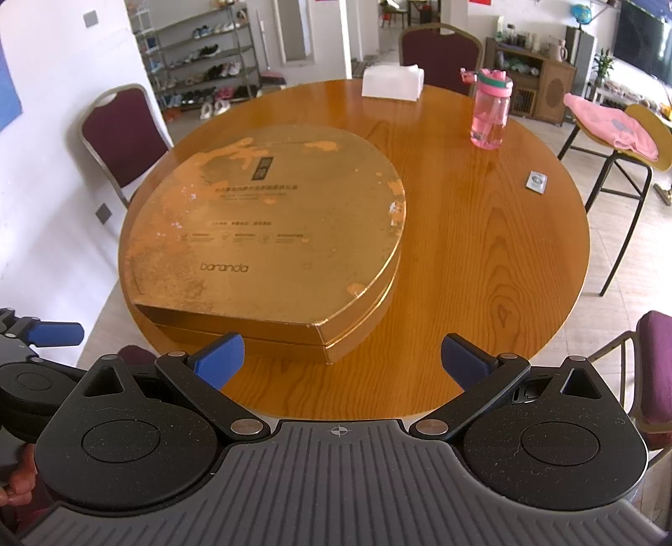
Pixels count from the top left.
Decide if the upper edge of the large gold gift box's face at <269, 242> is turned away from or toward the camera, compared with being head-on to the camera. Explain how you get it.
Normal (right, down, forward): [-0.11, -0.53, -0.84]
Result: Away
